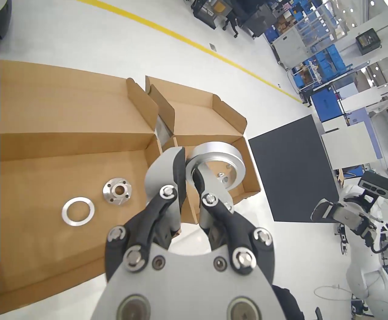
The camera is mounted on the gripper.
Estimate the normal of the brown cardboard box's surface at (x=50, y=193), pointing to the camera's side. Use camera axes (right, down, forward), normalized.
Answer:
(0.60, -0.29, -0.74)
